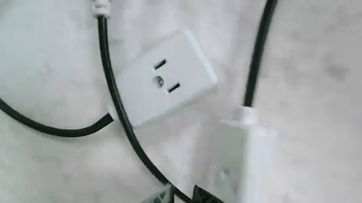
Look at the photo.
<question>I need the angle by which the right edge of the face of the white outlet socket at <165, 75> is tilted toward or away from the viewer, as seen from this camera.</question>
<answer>23° toward the viewer</answer>
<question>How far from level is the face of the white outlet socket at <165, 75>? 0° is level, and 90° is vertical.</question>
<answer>10°</answer>
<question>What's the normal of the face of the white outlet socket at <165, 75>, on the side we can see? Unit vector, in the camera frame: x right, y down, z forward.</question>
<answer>(-0.34, 0.09, -0.93)</answer>
